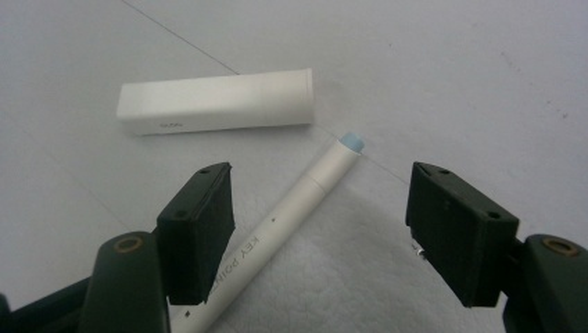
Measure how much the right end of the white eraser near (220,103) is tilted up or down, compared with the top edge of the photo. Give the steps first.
Ends: right (313,95); left (116,113)
Result: up by 5 degrees
